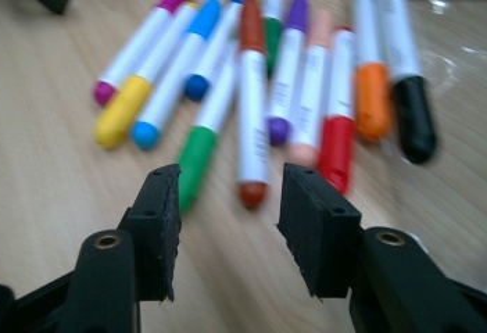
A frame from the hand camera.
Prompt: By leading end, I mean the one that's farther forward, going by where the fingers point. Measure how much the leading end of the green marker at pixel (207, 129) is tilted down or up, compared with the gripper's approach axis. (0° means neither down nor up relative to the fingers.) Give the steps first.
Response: Ends: upper (240, 42); lower (177, 211)
Axis, lower to upper (right, down, forward): x=0.22, y=-0.82, z=0.52
Fingers: x=-0.12, y=-0.31, z=0.94
Result: up by 41 degrees

